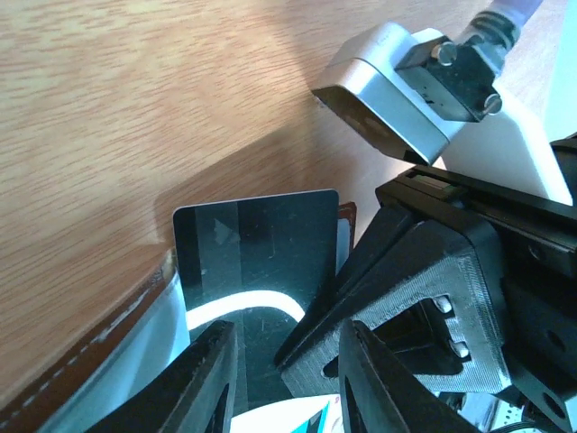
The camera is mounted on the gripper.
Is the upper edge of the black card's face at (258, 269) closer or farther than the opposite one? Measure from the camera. closer
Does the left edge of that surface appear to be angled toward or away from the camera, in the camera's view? toward the camera
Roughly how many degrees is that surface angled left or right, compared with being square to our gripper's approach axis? 26 degrees right
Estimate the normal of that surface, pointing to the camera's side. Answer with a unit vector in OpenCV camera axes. (0.42, 0.28, -0.86)
